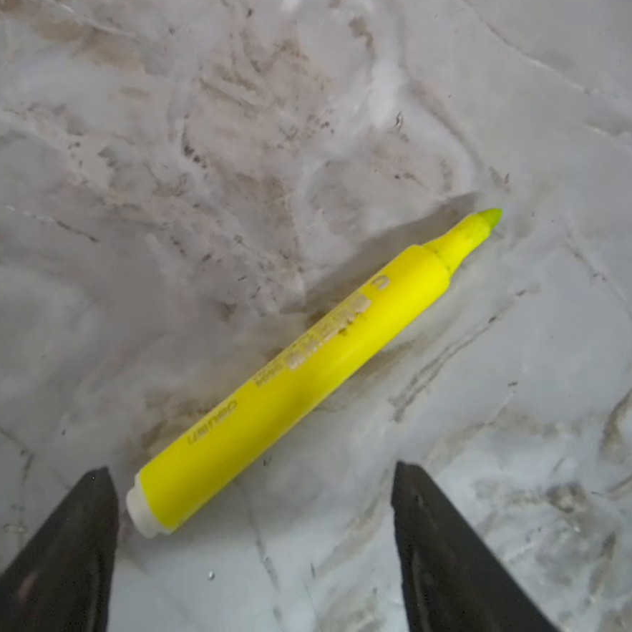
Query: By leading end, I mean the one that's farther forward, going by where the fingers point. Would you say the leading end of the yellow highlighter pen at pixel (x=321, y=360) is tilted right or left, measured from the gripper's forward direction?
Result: Right
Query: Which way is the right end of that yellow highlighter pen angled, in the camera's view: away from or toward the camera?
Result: Away from the camera
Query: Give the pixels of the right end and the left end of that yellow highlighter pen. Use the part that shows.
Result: (x=497, y=207) and (x=134, y=523)
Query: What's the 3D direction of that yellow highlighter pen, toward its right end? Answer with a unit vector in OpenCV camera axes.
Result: x=0.77, y=-0.61, z=0.19
